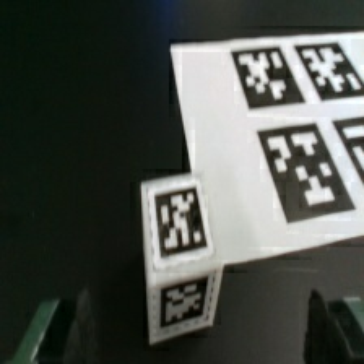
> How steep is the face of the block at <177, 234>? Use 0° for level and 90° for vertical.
1 degree
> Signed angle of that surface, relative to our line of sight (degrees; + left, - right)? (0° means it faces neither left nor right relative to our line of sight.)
-4
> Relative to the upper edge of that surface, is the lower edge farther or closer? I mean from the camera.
closer
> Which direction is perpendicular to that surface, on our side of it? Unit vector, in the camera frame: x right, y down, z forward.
[0.06, -0.71, -0.70]
